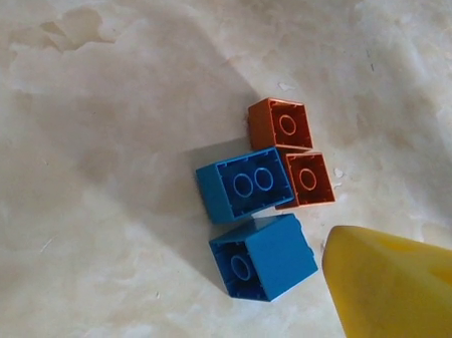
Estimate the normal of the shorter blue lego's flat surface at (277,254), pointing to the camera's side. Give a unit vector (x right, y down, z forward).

x=0.59, y=-0.23, z=-0.78

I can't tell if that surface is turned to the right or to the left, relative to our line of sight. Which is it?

To the right.

